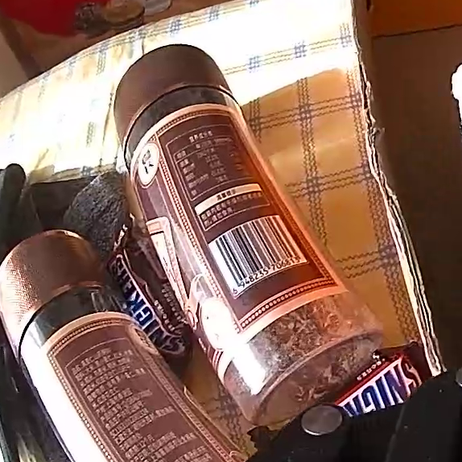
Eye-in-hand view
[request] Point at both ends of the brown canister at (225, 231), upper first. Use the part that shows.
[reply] (153, 49) and (328, 397)
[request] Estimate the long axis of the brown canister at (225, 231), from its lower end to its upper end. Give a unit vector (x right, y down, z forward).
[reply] [-0.40, -0.74, 0.53]
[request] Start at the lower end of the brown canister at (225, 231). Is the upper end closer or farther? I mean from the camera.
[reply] farther
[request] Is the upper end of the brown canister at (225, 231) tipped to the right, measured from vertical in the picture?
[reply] no
